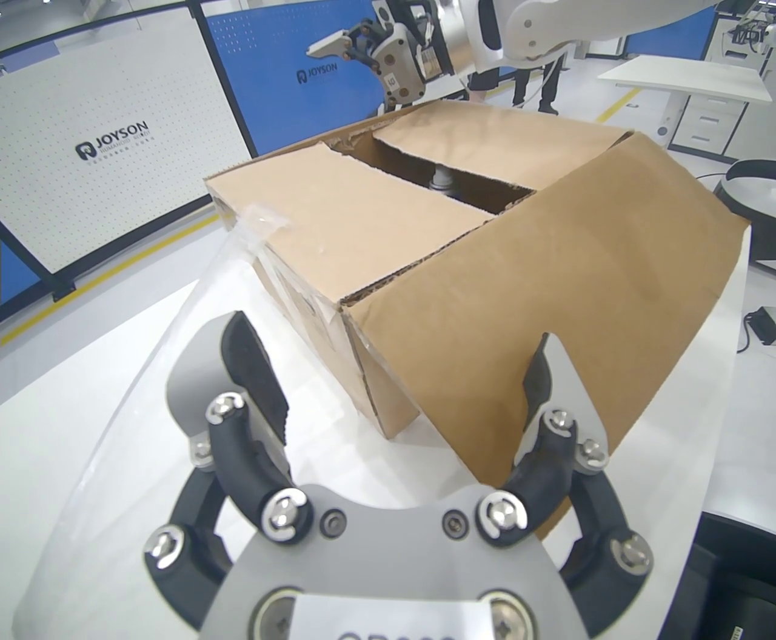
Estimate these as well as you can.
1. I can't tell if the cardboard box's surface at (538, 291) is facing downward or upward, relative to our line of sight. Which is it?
upward
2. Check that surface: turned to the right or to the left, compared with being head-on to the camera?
to the right
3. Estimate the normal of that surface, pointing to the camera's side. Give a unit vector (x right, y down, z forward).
x=0.16, y=-0.31, z=-0.94
